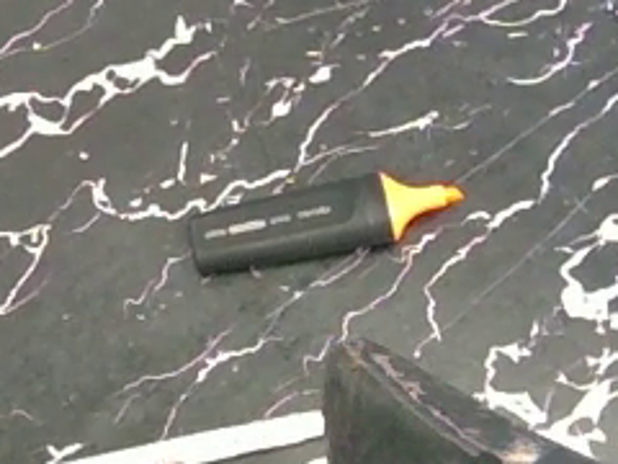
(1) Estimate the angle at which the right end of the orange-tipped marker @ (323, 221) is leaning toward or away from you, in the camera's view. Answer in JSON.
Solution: {"direction": "away", "degrees": 1}
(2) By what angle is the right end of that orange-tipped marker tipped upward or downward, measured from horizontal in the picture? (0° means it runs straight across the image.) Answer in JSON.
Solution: {"direction": "up", "degrees": 12}
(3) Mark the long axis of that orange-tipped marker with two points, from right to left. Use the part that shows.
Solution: (461, 191) and (191, 250)
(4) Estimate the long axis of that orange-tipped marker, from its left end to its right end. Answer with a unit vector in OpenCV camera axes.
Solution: x=0.98, y=-0.22, z=0.00
